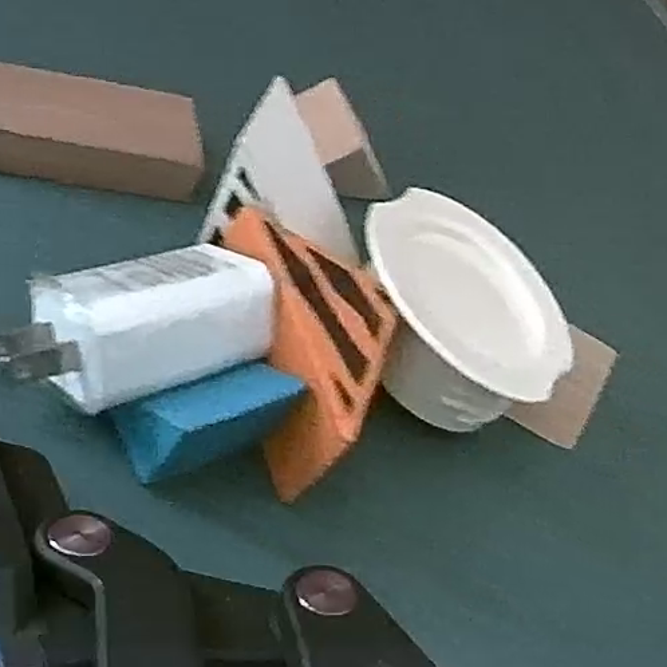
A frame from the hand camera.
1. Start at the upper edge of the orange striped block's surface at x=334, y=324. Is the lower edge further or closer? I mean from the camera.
closer
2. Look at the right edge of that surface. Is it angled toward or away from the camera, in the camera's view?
away from the camera
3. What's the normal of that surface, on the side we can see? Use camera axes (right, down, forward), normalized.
[0.43, -0.54, -0.73]
